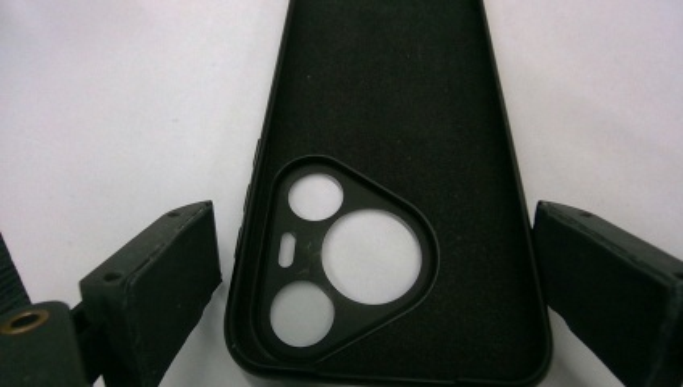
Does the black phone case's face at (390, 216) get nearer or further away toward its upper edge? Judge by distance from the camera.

further away

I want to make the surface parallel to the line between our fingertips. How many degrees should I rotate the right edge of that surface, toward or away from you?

turn it 3° away from me

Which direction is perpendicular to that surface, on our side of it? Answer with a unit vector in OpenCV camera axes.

(-0.04, -0.44, -0.90)

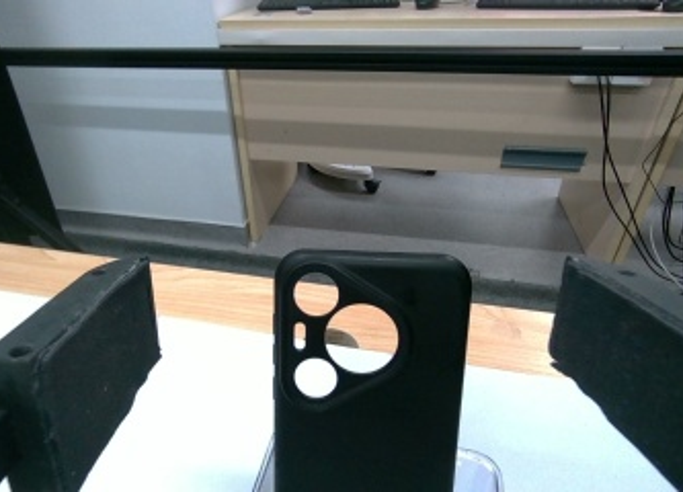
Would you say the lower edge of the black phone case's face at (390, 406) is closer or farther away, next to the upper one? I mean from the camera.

farther away

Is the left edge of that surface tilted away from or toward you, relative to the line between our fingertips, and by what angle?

0°

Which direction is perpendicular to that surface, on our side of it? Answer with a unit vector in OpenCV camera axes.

(0.06, 0.18, -0.98)

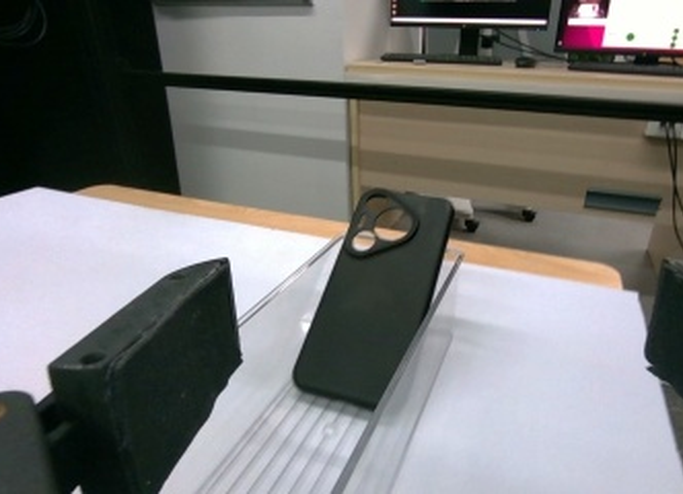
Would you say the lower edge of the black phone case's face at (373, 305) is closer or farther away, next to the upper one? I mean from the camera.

closer

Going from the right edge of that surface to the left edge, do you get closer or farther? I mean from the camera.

farther

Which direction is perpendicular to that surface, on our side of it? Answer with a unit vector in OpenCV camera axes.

(-0.28, -0.51, -0.81)

